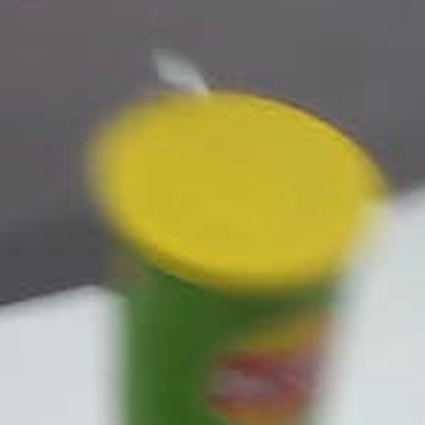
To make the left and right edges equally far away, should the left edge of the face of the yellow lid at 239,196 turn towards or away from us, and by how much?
turn it 8° away from us
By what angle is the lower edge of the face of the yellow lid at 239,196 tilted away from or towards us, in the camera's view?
47° towards us
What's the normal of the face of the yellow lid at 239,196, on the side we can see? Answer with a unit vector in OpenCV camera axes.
[0.08, -0.72, -0.69]
